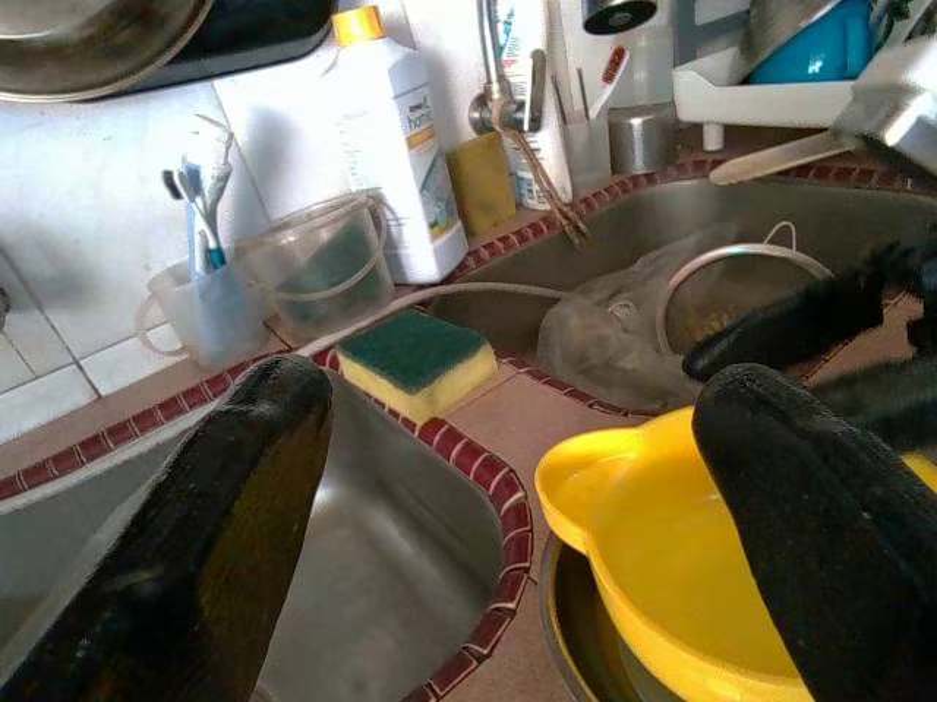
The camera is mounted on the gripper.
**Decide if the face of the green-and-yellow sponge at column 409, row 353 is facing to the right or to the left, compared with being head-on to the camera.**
left

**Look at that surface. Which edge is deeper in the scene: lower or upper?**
upper

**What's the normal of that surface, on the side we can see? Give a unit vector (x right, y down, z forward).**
[-0.19, -0.81, -0.55]

